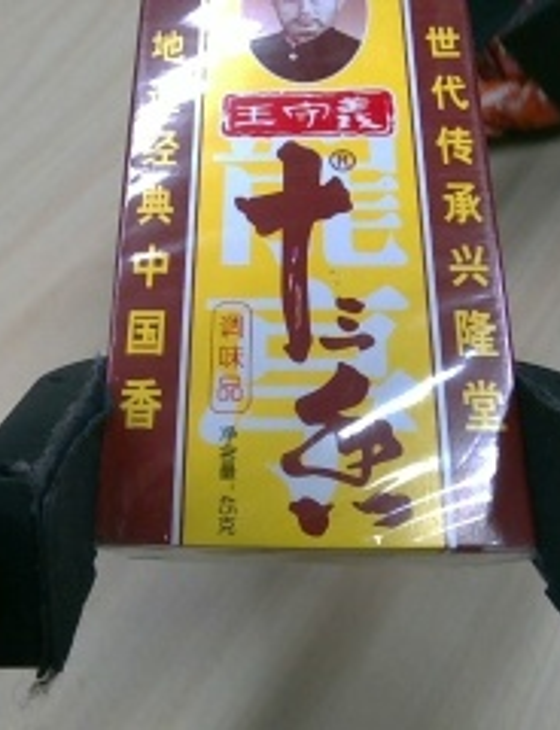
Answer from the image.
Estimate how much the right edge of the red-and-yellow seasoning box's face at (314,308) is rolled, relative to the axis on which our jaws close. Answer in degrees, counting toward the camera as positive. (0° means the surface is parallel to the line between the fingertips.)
2
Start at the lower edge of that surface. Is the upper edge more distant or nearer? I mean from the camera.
More distant
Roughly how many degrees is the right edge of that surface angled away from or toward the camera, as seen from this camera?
Away by 4°
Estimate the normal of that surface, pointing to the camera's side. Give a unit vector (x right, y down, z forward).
x=0.01, y=-0.31, z=-0.95
